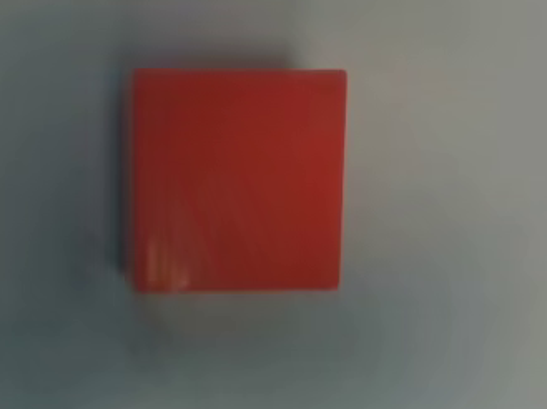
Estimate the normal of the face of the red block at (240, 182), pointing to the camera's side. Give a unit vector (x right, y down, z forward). (0.18, 0.00, -0.98)
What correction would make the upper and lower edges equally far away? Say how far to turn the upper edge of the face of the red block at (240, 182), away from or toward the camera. turn it toward the camera by 1°
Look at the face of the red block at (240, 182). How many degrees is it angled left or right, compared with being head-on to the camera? right by 9°
